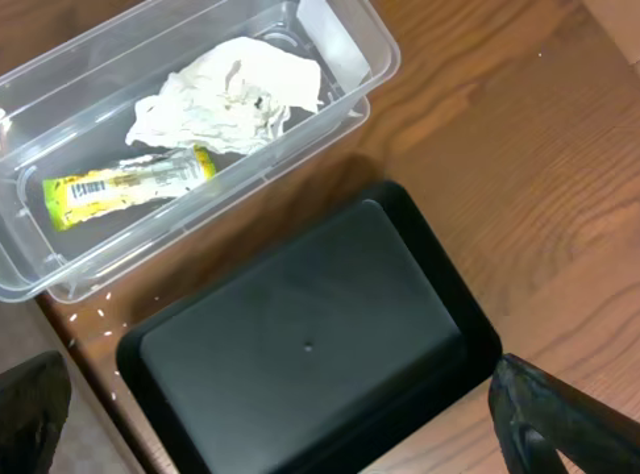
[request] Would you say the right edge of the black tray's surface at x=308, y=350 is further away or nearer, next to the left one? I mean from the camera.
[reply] Further away
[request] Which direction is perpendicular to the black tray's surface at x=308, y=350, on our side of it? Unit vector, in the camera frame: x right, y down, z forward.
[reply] x=0.20, y=-0.12, z=-0.97
